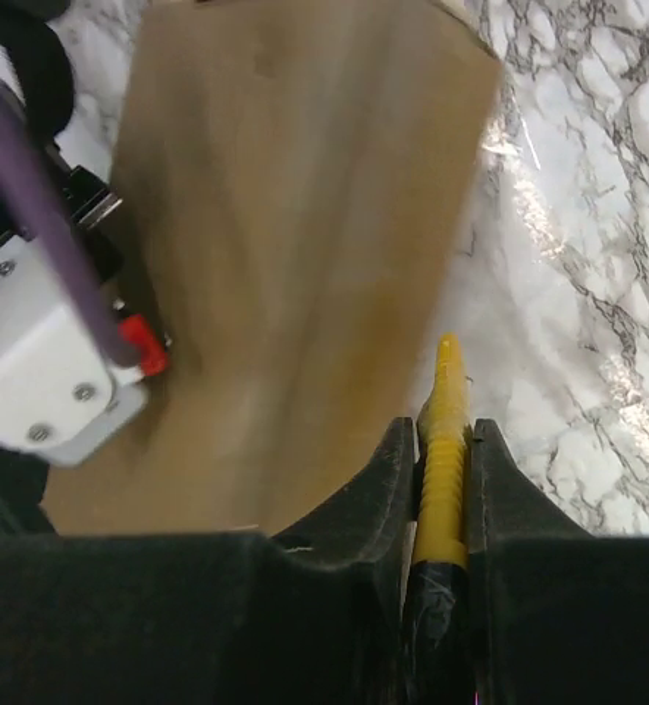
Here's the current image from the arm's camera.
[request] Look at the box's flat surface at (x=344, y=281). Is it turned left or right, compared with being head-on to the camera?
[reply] Right.
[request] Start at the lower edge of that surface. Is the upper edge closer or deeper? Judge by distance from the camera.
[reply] Closer.
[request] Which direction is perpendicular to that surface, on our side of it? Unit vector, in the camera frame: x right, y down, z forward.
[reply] (0.44, 0.39, -0.81)
